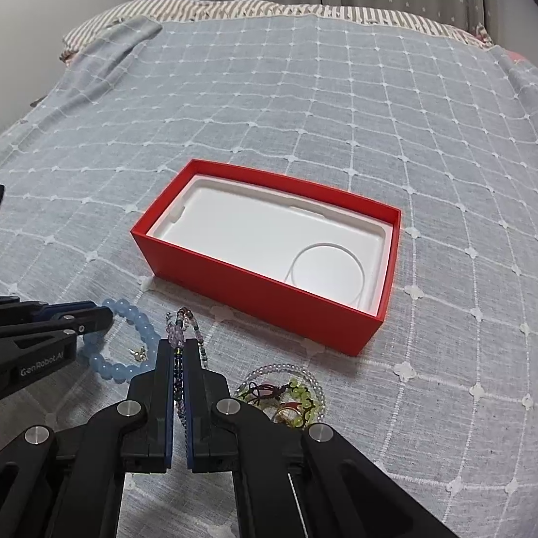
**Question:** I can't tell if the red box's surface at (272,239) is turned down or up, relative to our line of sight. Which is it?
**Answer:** Up.

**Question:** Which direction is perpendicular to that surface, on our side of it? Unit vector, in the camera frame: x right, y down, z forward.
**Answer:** x=-0.01, y=-0.54, z=-0.84

